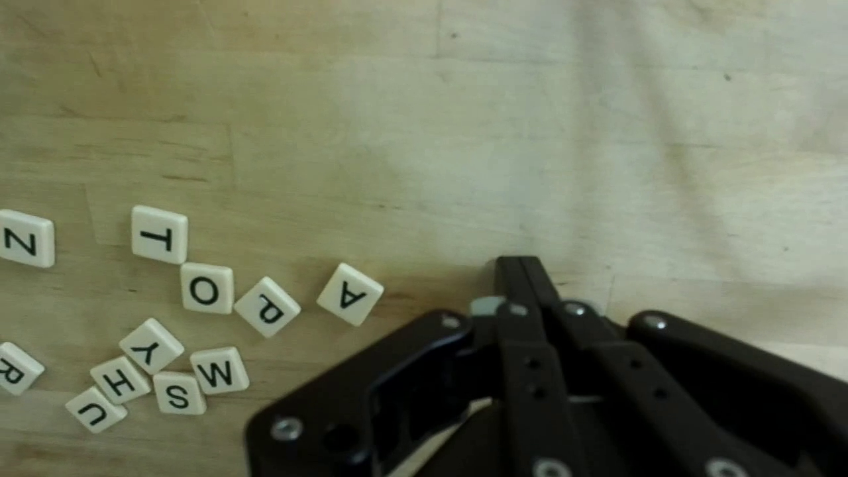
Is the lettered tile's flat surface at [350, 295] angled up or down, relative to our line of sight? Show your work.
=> Normal (right, down, forward): (-0.07, 0.33, -0.94)
Result: down
